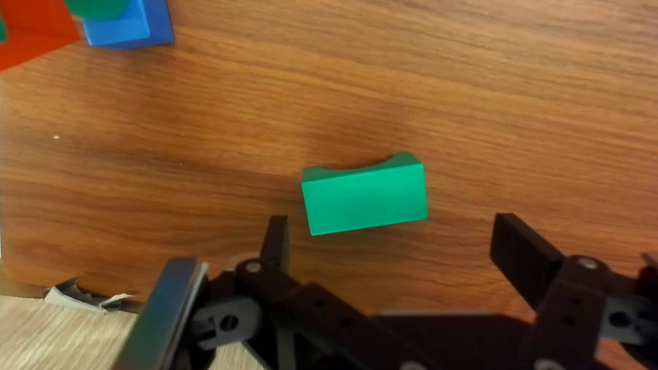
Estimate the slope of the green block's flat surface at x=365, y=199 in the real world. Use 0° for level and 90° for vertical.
2 degrees.
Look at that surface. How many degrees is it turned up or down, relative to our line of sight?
Down by 16 degrees.
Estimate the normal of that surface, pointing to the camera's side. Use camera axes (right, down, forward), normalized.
[-0.01, 0.23, -0.97]
